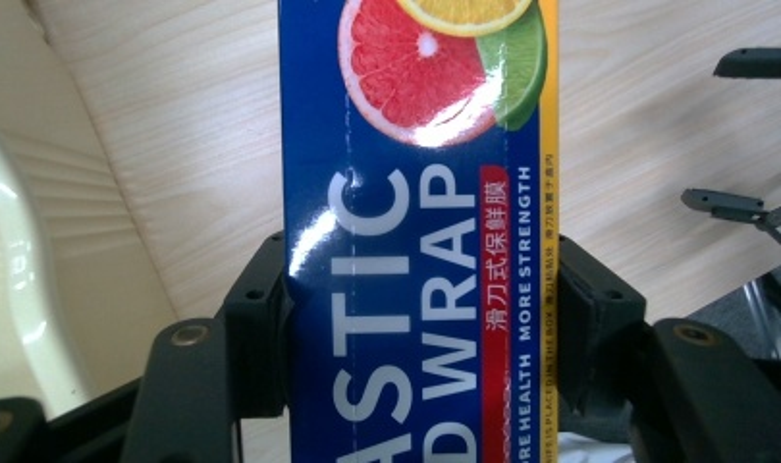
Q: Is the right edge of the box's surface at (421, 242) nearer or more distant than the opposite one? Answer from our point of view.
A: More distant
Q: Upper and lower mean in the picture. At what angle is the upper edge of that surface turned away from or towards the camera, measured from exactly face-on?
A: 2° towards
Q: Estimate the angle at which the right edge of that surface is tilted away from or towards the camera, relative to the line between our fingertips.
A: 2° away
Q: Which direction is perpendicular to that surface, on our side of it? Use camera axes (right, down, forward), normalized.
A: [0.07, 0.02, -1.00]
